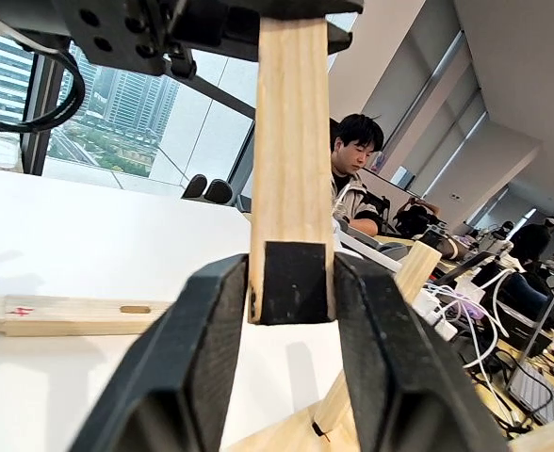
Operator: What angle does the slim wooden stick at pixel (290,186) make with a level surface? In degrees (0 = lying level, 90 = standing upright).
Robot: 44 degrees.
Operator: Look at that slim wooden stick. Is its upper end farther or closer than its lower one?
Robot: Farther.
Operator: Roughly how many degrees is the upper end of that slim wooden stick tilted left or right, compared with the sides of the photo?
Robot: Right by 2 degrees.
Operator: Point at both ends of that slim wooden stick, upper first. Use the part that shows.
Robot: (296,17) and (285,323)
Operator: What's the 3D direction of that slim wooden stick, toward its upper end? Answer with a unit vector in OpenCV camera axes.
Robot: x=0.05, y=-0.94, z=0.35
